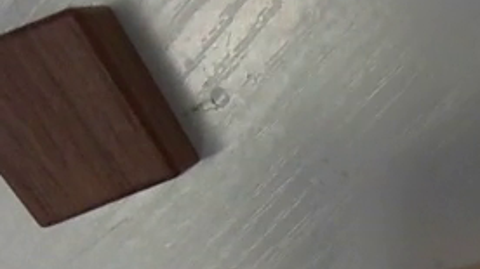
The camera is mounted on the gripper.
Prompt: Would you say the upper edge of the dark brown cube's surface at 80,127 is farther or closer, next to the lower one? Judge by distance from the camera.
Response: Closer

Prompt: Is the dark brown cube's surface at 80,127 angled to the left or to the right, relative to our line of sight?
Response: Left

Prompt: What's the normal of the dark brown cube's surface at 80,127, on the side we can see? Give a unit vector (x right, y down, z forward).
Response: x=-0.24, y=0.20, z=-0.95

